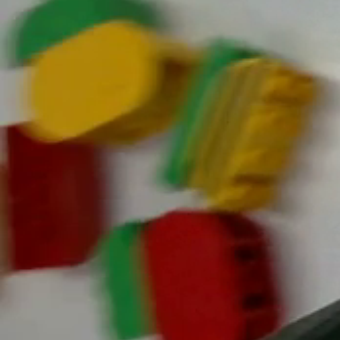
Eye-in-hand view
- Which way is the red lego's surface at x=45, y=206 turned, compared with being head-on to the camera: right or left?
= Left
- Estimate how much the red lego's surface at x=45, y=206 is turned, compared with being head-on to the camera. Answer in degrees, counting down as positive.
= -4
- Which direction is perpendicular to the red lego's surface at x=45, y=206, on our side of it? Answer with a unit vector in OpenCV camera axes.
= [-0.51, -0.09, -0.86]
